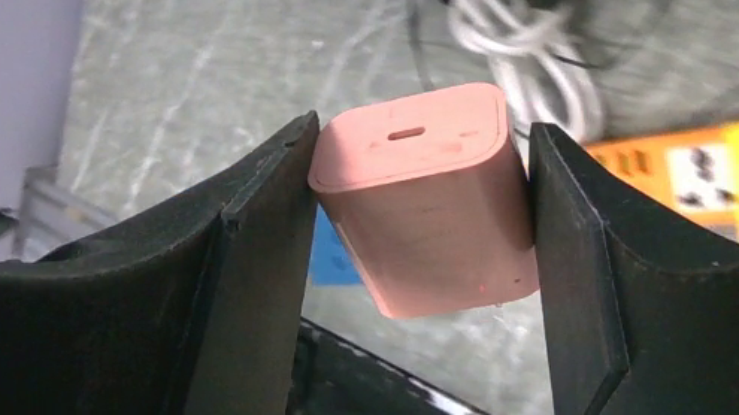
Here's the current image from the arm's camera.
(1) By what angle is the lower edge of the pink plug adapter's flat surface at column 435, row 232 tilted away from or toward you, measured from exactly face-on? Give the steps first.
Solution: Normal (right, down, forward): x=-0.10, y=0.78, z=-0.62
Result: 53 degrees away
